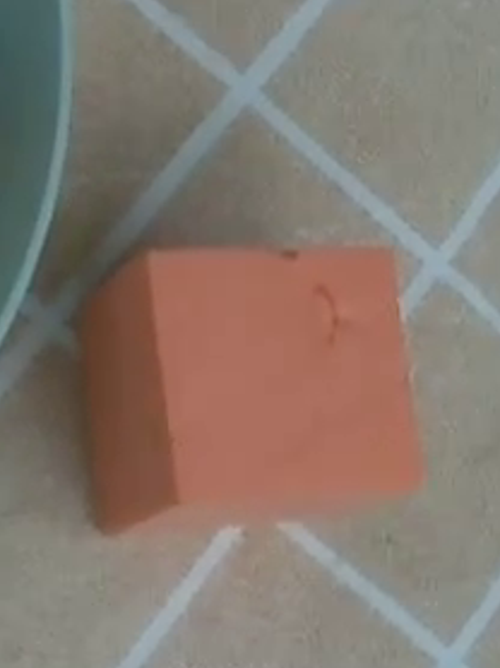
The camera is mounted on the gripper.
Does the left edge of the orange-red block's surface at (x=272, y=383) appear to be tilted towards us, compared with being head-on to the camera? Yes.
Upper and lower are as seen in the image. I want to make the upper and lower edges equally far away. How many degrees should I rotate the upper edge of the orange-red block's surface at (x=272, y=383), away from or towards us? Turn it 11° towards us.
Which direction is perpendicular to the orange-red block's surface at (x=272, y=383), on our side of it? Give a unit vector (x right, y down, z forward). [0.35, -0.19, -0.92]
